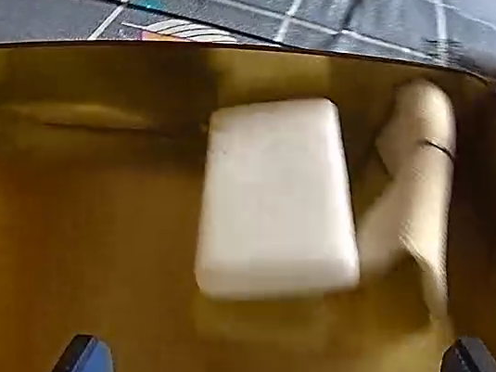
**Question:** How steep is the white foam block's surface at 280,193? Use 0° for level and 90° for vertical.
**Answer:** 15 degrees

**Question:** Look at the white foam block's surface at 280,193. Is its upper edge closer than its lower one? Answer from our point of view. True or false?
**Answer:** False

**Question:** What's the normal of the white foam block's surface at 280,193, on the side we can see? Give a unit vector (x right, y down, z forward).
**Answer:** [-0.14, -0.69, -0.71]

